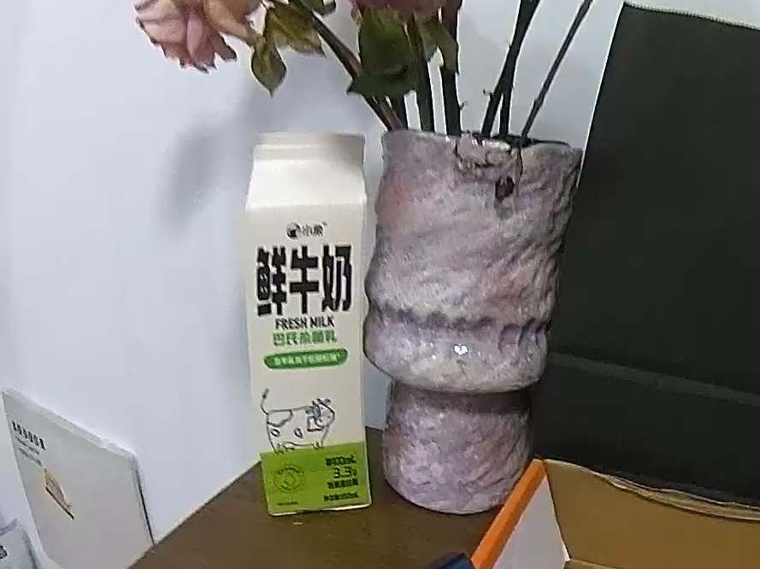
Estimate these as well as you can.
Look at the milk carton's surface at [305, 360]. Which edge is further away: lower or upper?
lower
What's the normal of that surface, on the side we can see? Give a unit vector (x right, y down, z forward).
x=0.11, y=0.23, z=-0.97
